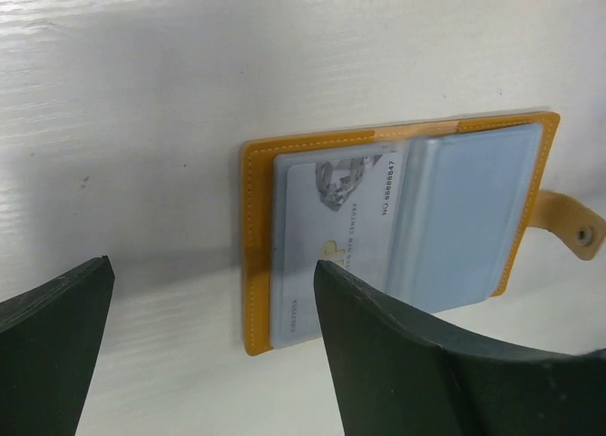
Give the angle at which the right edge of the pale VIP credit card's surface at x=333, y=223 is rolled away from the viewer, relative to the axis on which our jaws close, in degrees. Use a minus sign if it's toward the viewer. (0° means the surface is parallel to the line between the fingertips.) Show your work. Normal (right, down, forward): [0.45, 0.38, -0.80]
Line between the fingertips: [0.98, 0.00, 0.18]
Result: 18
